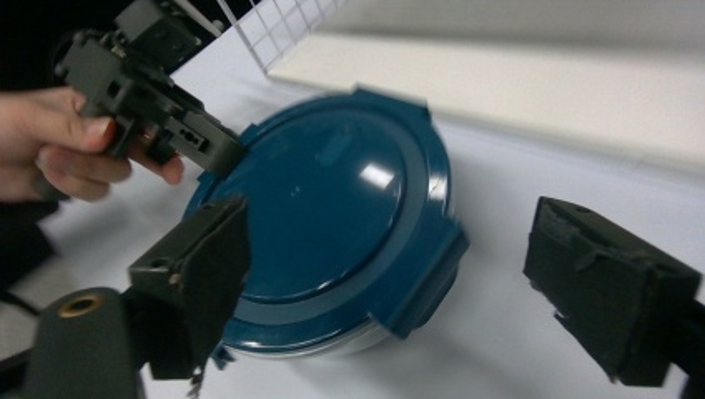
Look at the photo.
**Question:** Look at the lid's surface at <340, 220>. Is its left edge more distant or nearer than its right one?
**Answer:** more distant

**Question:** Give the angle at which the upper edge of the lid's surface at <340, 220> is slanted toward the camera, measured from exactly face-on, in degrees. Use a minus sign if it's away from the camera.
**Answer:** -34

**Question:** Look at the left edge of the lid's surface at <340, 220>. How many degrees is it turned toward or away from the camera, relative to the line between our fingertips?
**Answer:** 23° away from the camera

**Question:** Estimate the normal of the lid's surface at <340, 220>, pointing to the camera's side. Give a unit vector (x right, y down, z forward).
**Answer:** [-0.38, -0.55, -0.74]

